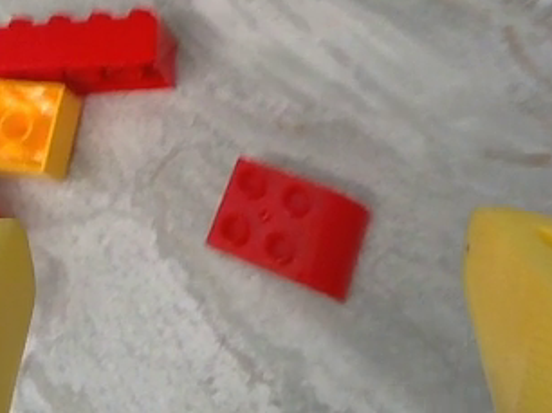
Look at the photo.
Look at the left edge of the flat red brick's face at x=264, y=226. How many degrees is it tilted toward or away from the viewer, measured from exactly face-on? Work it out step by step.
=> Normal (right, down, forward): x=-0.06, y=-0.17, z=-0.98
Result: Away from the viewer by 5 degrees.
